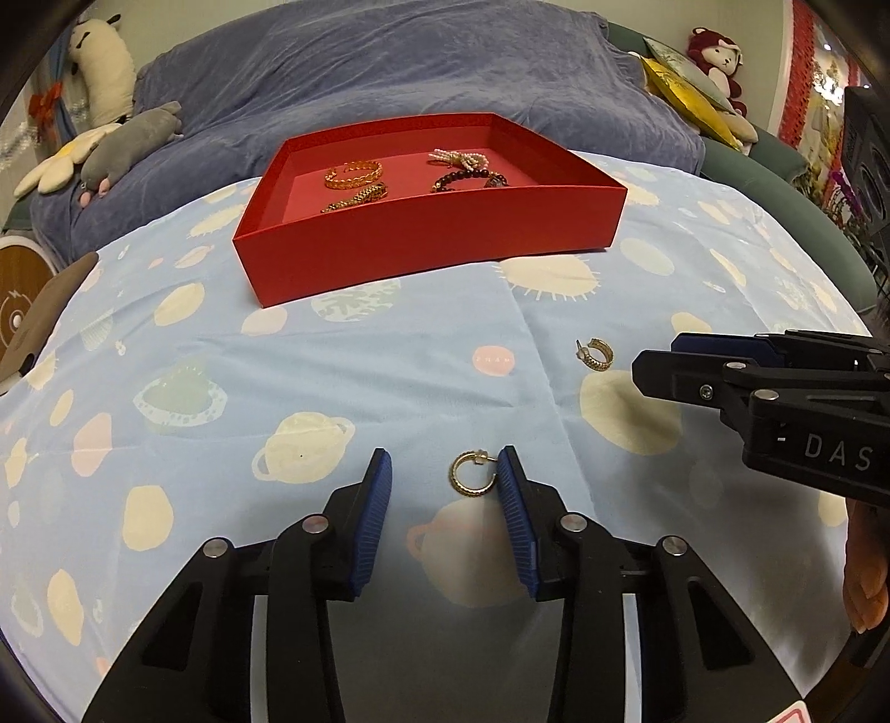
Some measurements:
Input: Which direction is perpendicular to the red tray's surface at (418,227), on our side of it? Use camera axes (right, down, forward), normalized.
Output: (0.27, 0.76, -0.59)
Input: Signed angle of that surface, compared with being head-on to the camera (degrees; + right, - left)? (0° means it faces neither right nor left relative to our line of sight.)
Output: 14
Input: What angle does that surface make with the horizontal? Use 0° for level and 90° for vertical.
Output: 89 degrees
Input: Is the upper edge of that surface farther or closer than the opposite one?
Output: closer
